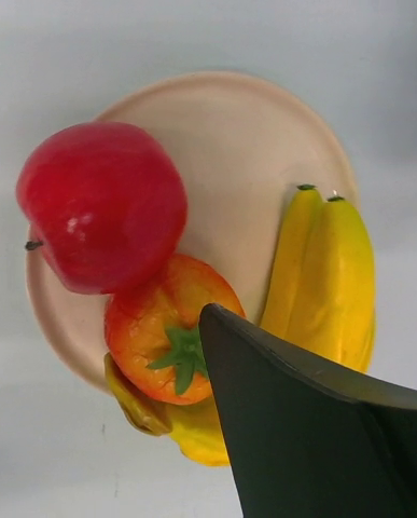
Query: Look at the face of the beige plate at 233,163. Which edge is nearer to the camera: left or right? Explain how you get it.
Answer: Normal (right, down, forward): [0.36, 0.32, -0.87]
Result: the left edge
